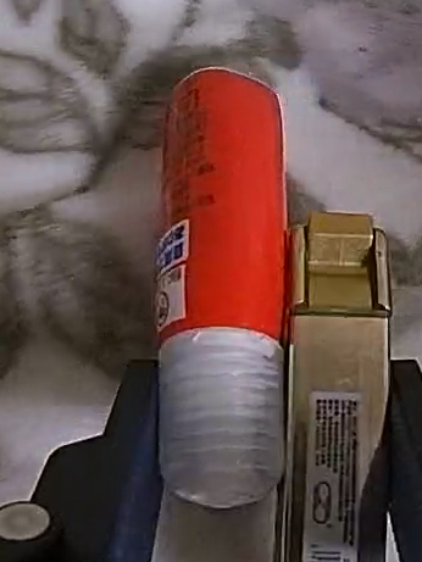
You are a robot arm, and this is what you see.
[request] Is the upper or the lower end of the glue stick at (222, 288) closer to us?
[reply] Lower
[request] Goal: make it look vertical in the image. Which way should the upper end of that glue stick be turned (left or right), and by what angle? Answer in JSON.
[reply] {"turn": "left", "degrees": 3}
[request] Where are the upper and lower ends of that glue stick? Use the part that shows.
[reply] (235, 69) and (212, 507)
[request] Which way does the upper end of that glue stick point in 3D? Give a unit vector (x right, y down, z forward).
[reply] (0.06, -0.94, 0.32)
